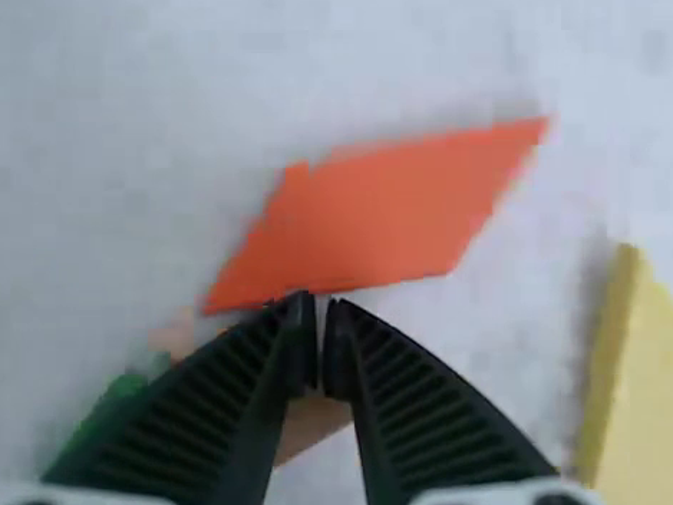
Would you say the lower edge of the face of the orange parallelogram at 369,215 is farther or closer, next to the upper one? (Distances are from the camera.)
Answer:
Farther
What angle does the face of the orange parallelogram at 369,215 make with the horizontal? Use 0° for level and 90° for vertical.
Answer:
1 degree
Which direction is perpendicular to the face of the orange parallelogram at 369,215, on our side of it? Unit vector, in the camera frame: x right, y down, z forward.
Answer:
(-0.04, 0.22, -0.97)
